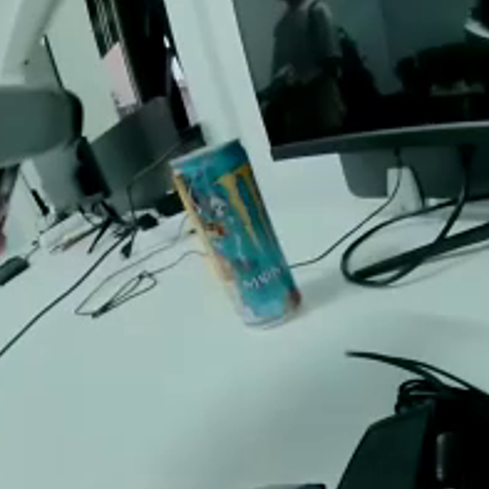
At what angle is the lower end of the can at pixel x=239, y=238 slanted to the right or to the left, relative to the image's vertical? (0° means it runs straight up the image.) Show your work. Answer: Ends: lower x=279, y=321; upper x=201, y=149
Result: 25° to the right
